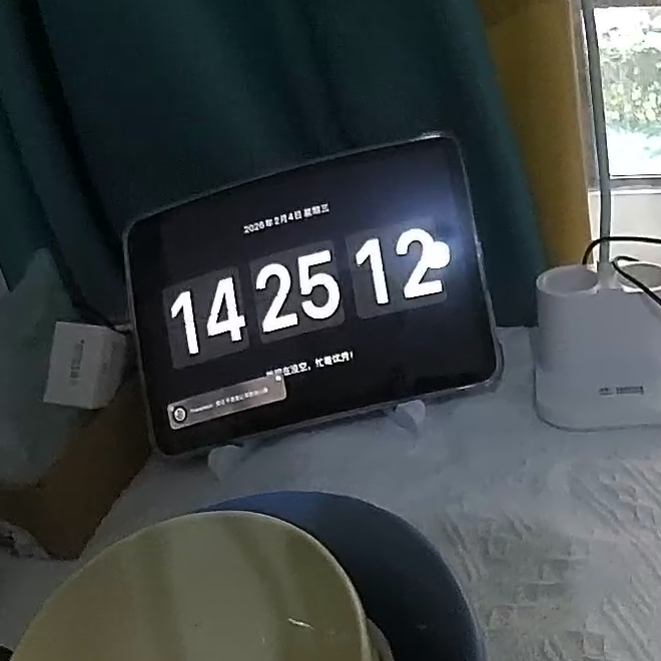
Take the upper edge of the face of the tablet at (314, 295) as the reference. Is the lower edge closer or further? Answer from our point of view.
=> closer
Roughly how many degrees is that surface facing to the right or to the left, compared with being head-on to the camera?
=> 13 deg left
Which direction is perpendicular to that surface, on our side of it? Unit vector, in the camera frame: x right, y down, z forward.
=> (-0.19, -0.09, -0.98)
